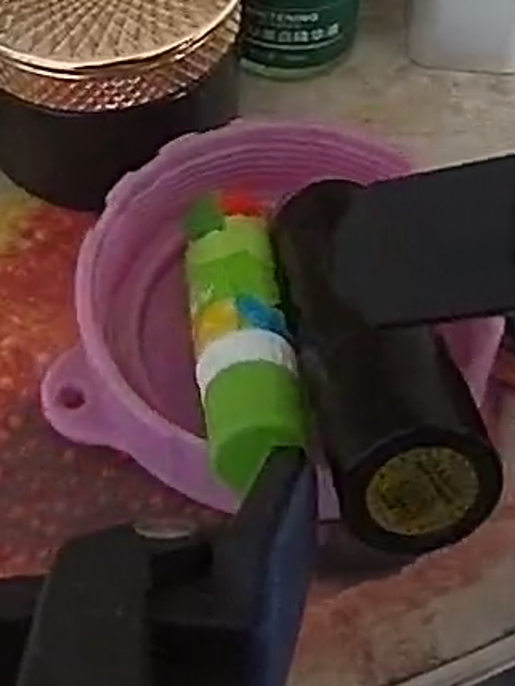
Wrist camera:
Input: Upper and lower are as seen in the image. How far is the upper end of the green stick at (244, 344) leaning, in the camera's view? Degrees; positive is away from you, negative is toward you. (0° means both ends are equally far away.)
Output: 53
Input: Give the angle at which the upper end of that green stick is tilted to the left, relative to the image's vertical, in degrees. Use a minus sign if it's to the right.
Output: 6
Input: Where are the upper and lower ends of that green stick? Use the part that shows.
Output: (230, 191) and (260, 497)
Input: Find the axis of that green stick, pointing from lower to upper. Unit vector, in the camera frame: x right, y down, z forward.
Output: x=-0.07, y=-0.62, z=0.78
